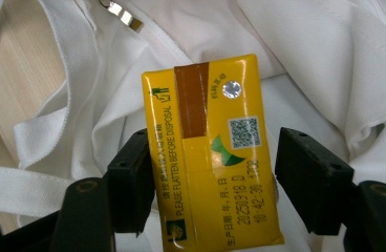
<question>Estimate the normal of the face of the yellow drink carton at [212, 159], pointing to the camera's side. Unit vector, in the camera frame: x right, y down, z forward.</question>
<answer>(-0.07, -0.04, -1.00)</answer>
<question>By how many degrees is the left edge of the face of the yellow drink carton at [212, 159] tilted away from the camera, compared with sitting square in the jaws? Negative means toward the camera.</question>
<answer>4</answer>
